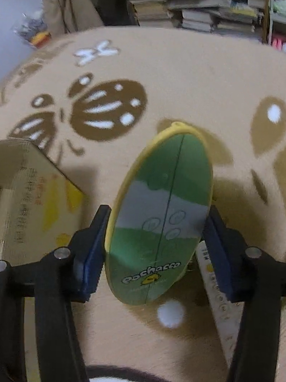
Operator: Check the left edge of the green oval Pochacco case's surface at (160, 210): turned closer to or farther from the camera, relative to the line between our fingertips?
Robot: Closer to the camera
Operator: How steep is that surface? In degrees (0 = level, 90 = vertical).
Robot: 66°
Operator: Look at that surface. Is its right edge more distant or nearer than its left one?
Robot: More distant
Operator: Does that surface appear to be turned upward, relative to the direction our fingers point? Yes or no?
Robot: No
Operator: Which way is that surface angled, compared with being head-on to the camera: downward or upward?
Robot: Downward
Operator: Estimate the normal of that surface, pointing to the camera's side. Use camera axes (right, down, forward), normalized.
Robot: x=0.40, y=0.49, z=-0.78
